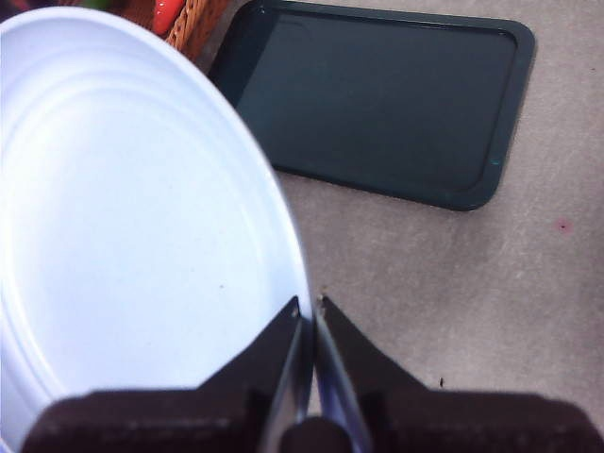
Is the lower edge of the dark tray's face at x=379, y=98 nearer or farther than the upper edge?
Nearer
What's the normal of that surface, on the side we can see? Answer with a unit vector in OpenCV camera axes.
[-0.26, -0.30, -0.92]
